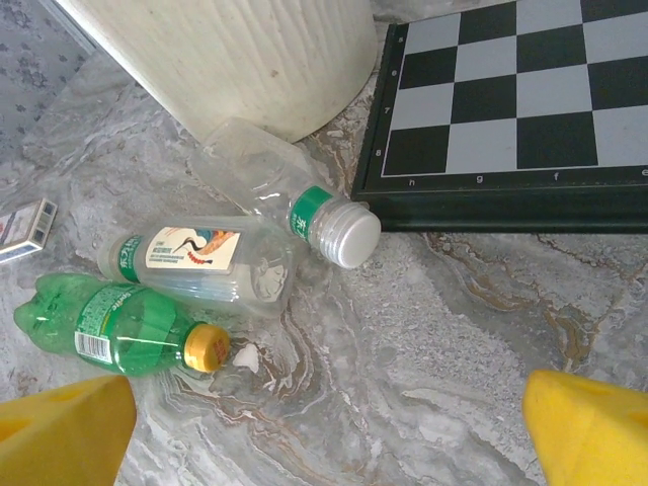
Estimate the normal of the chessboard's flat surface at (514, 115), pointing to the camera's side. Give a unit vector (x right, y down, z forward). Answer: x=-0.35, y=-0.48, z=-0.80
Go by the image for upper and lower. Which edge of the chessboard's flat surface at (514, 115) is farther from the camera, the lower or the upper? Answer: The upper edge.
